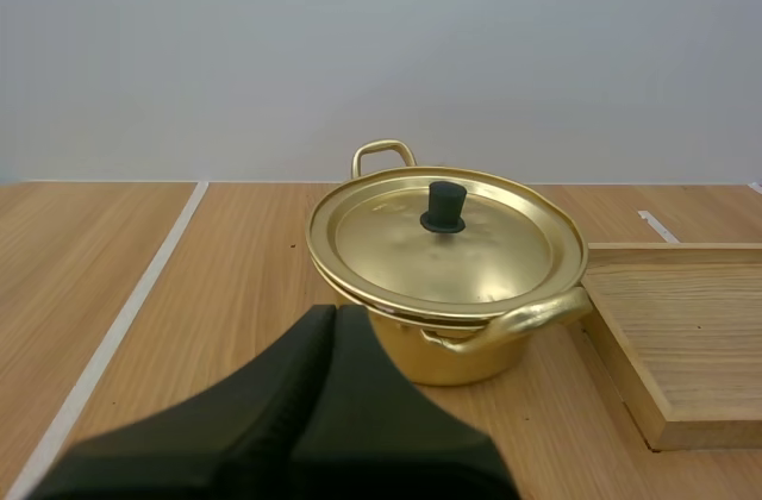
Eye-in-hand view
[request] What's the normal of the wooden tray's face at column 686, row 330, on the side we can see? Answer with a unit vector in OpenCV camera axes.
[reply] x=0.02, y=-0.81, z=-0.58
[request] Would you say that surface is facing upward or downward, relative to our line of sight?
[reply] up
